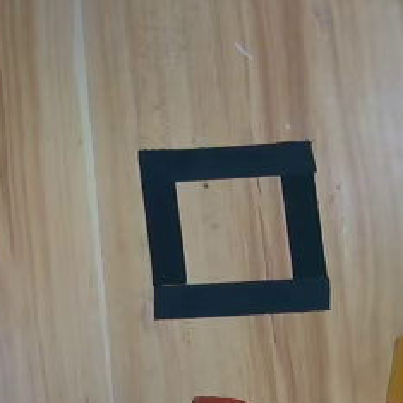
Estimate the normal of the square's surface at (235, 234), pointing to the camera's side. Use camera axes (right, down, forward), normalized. [0.30, -0.33, -0.89]
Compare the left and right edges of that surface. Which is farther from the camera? Right.
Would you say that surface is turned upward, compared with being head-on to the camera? Yes.
